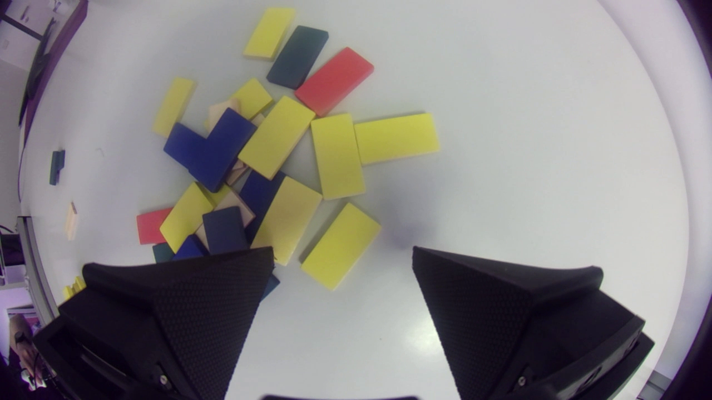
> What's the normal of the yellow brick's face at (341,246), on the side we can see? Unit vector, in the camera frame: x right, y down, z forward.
(-0.03, -0.02, -1.00)
